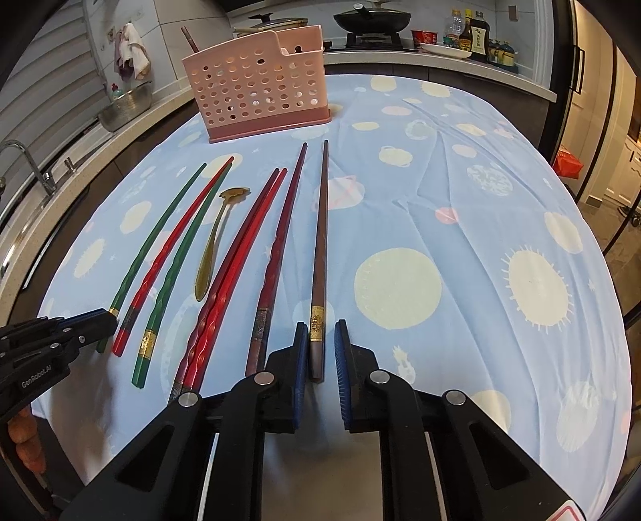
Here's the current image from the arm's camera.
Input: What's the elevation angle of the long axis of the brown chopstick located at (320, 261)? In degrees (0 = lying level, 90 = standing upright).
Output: 0°
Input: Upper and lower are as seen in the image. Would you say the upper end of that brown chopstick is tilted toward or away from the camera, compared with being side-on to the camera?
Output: away from the camera
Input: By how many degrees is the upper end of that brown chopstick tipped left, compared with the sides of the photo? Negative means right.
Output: -3
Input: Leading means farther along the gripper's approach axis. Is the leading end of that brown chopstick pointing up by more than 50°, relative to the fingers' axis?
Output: no
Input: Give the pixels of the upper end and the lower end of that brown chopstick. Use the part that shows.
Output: (326, 140) and (315, 382)
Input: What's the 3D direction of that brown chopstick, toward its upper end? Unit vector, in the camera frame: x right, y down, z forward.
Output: (0.04, -0.79, 0.61)
